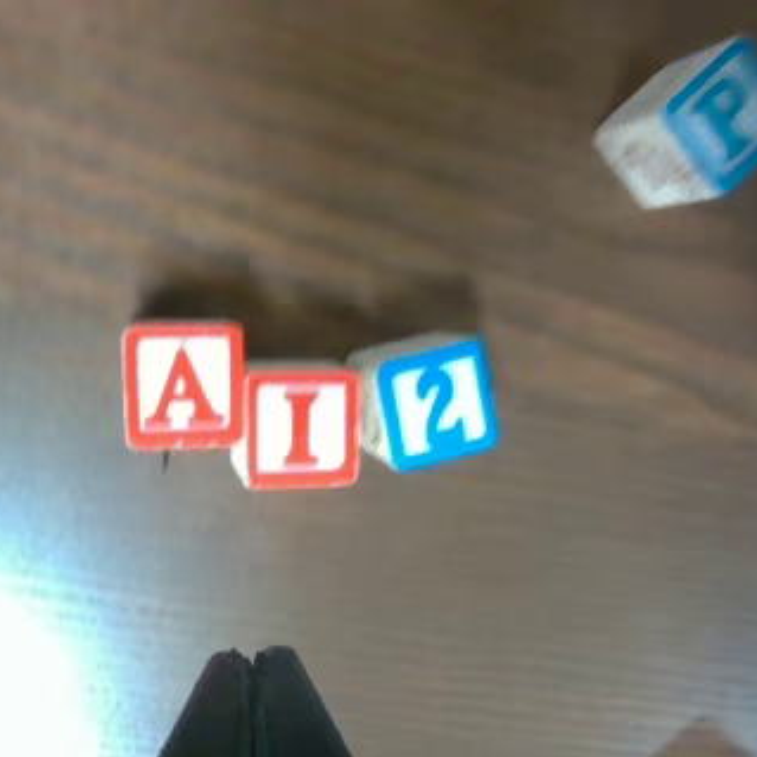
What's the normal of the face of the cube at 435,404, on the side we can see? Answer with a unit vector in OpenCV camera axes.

[0.31, 0.10, -0.95]

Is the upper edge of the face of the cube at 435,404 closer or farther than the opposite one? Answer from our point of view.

Closer.

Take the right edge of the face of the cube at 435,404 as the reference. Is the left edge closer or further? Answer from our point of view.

Closer.

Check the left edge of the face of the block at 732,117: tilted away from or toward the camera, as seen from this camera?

Toward the camera.

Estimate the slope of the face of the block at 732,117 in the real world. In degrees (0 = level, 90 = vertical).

1°.

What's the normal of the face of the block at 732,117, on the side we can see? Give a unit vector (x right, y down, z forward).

[0.28, 0.11, -0.95]

